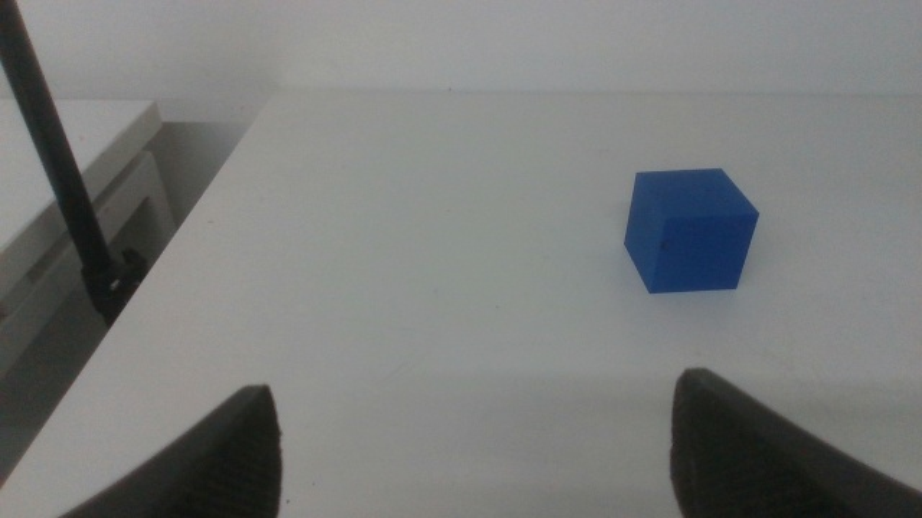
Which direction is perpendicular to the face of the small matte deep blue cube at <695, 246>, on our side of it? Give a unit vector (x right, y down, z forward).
x=0.04, y=0.62, z=-0.79
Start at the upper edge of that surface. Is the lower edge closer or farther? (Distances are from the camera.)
Farther
